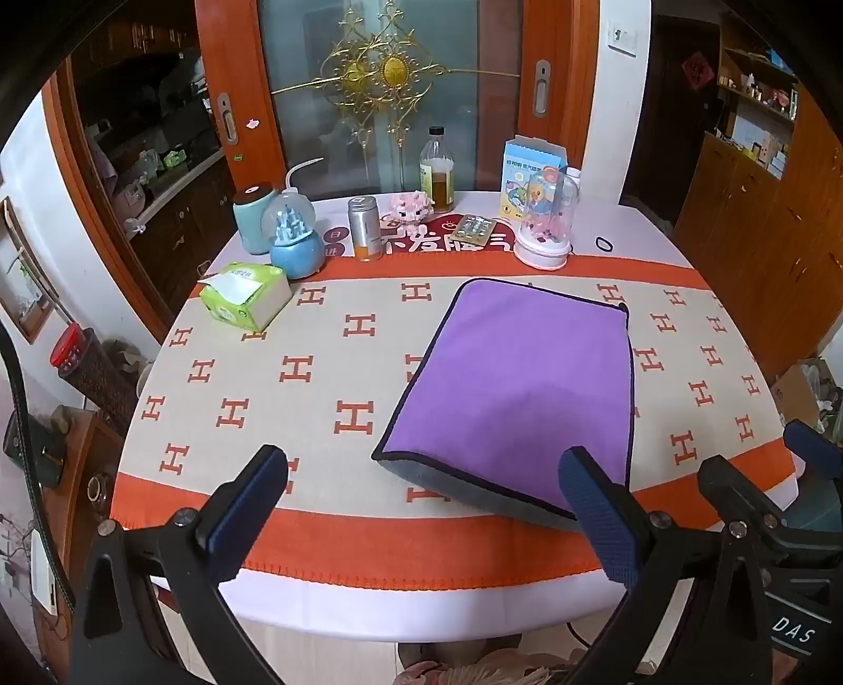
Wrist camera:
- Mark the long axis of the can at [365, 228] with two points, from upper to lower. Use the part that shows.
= [360, 196] and [371, 261]
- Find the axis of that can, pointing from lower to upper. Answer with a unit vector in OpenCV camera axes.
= x=-0.06, y=-0.74, z=-0.67
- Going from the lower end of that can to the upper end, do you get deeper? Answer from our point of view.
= Nope.
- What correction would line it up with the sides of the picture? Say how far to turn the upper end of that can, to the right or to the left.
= Turn it 9° right.
